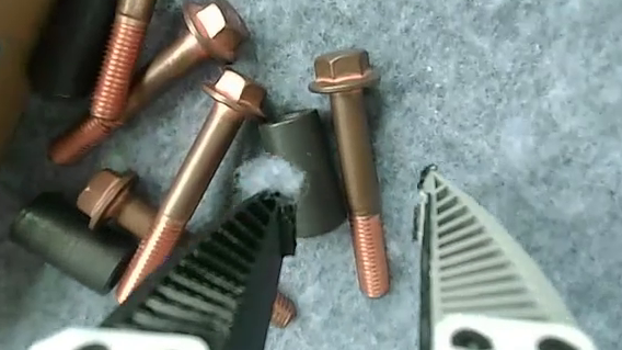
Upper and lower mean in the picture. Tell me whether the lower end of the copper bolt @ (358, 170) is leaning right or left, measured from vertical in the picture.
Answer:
Right.
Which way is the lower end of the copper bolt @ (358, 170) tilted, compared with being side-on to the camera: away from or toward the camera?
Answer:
Away.
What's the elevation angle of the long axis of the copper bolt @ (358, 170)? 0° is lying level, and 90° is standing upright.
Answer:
6 degrees.
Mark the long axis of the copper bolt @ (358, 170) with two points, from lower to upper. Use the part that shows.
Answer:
(378, 297) and (339, 51)
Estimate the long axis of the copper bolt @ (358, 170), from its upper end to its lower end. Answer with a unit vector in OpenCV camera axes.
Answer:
(0.17, 0.92, 0.34)
